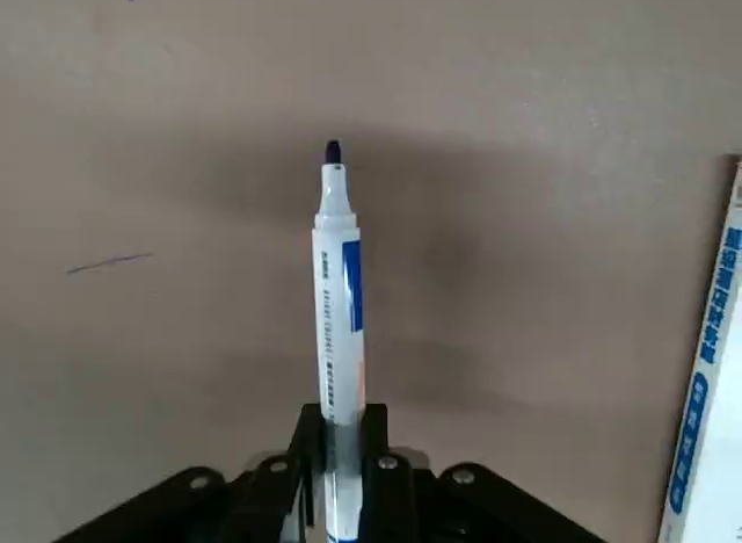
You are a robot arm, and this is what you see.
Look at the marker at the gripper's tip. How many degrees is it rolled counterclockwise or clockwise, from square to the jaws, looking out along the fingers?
0°.
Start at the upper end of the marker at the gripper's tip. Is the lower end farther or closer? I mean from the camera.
Farther.
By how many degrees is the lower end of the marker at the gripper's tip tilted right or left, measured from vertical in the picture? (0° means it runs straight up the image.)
1° right.
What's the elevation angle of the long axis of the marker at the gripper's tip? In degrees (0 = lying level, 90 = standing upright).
6°.
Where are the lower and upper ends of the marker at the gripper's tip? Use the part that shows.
(x=344, y=542) and (x=334, y=140)
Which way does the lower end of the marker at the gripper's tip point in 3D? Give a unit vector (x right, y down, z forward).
[0.02, 0.99, 0.12]
